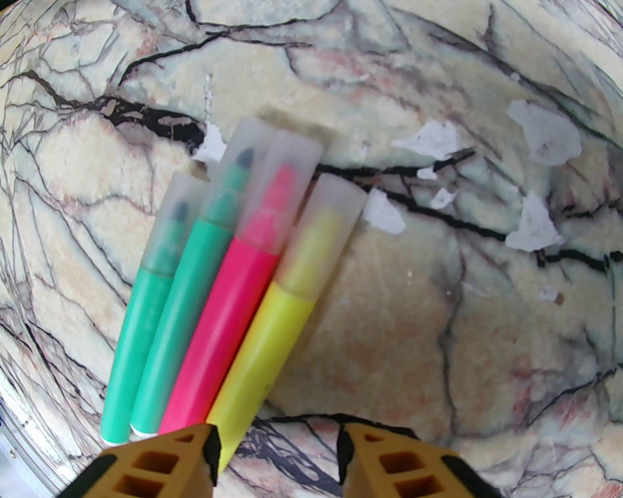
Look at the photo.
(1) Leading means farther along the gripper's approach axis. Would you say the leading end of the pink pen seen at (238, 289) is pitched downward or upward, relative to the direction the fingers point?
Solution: Up
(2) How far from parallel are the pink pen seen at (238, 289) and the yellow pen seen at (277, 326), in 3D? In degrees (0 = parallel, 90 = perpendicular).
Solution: 1°
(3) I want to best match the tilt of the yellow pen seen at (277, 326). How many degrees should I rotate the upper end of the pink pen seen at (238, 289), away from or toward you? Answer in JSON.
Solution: {"turn": "none", "degrees": 0}
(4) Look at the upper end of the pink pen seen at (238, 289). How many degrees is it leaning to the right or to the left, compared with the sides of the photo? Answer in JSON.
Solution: {"direction": "right", "degrees": 23}
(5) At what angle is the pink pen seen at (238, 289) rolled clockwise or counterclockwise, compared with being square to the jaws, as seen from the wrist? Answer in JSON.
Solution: {"direction": "CW", "degrees": 26}
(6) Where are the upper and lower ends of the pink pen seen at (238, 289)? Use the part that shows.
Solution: (306, 136) and (175, 440)
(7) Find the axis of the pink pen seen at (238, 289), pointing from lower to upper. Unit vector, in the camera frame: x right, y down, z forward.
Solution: (0.41, -0.91, -0.04)
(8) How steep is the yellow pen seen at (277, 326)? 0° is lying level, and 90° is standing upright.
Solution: 4°
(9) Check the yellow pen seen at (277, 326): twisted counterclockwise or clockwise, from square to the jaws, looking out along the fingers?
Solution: CW
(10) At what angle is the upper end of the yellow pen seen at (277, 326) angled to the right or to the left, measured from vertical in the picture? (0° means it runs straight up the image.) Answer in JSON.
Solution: {"direction": "right", "degrees": 26}
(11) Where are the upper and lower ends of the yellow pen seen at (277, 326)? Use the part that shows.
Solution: (345, 179) and (206, 466)
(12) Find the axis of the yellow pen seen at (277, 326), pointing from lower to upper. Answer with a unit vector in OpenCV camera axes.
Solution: (0.42, -0.91, -0.04)
